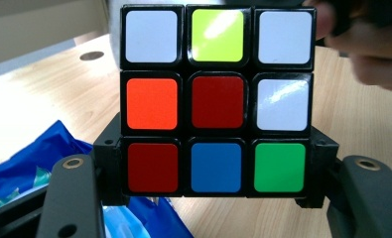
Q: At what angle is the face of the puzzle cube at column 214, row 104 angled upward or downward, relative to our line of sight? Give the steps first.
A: Normal (right, down, forward): (0.02, 0.12, -0.99)
Result: 3° downward.
